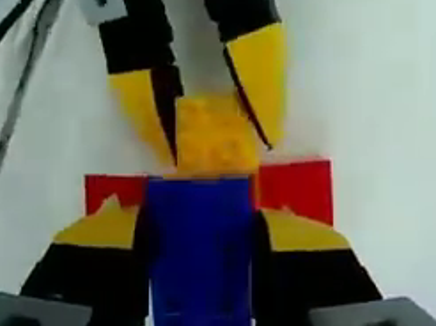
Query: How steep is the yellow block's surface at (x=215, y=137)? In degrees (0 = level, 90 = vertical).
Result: 5°
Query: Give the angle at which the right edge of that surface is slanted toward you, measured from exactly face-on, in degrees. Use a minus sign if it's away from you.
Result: 12
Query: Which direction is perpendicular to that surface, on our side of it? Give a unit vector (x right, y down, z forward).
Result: [-0.21, 0.15, -0.97]
